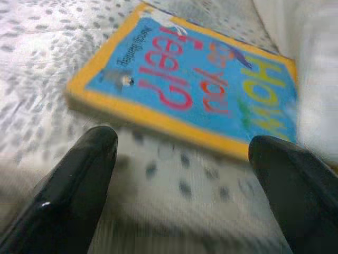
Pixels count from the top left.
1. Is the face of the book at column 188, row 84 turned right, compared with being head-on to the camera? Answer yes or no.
Yes
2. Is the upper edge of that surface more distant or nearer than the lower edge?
More distant
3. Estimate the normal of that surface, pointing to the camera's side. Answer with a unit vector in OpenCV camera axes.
[0.22, -0.64, -0.73]
